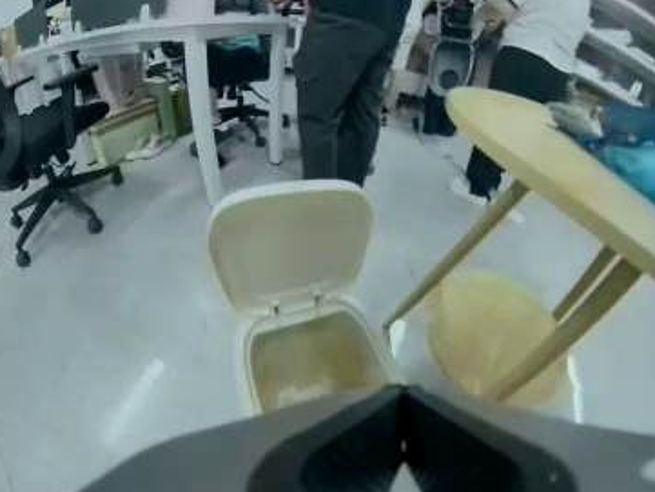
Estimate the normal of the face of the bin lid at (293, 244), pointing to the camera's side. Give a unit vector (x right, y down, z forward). [0.28, 0.76, -0.58]
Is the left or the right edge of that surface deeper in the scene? Right
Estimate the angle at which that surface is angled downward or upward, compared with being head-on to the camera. 51° down
